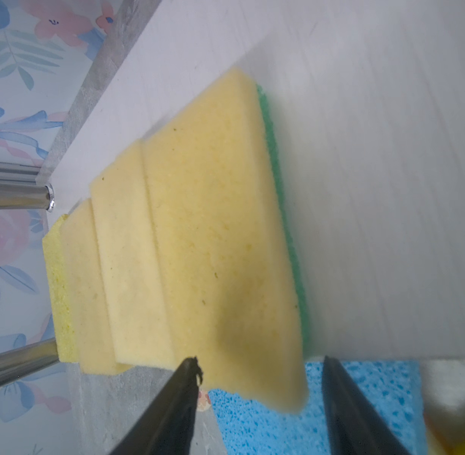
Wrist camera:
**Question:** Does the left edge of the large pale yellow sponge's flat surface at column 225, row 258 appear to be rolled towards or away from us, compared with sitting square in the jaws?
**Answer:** Away from us

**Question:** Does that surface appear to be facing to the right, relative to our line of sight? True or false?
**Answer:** False

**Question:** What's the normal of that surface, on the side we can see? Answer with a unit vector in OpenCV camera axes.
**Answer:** x=-0.69, y=0.05, z=-0.72

